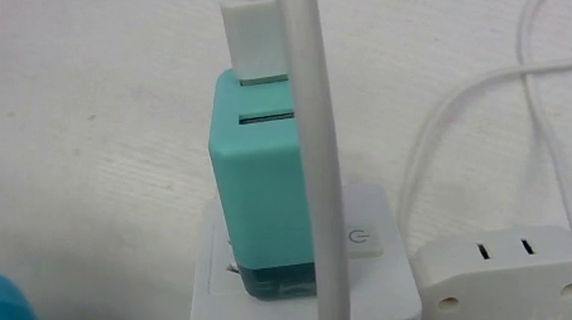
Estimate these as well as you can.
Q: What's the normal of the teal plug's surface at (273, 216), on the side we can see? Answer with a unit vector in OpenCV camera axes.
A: x=0.03, y=0.48, z=-0.88
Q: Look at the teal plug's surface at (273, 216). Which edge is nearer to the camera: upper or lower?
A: the upper edge
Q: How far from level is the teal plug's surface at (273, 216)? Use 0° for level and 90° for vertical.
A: 47 degrees
